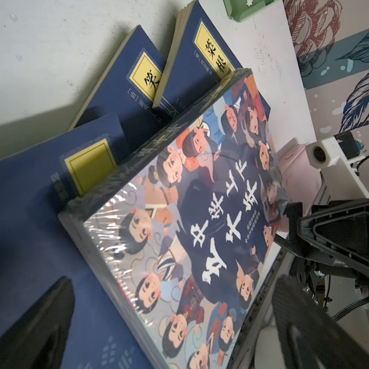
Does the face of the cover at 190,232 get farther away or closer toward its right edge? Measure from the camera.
farther away
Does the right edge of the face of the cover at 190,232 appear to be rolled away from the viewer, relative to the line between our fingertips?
yes
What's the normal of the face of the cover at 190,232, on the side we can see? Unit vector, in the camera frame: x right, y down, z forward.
(0.77, 0.02, -0.64)
